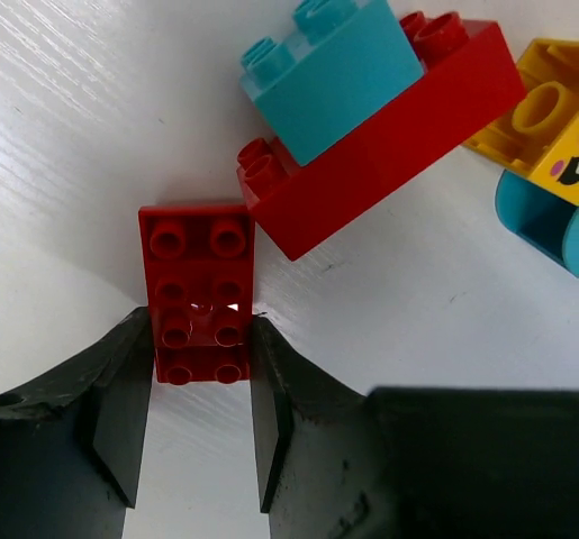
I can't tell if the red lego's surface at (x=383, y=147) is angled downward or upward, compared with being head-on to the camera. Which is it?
Down
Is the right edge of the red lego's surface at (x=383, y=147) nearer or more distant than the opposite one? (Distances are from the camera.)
More distant
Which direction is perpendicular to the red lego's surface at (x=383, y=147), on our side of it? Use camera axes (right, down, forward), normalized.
[0.19, 0.50, -0.84]
